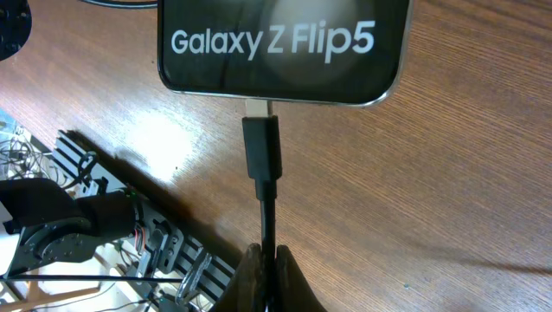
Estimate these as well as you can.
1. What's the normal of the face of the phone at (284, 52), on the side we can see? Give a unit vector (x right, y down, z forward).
x=-0.40, y=0.17, z=-0.90
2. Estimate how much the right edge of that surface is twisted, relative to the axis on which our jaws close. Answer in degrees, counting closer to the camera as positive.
24
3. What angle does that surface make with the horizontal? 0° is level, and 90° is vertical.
7 degrees.
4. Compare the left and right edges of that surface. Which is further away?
Left.
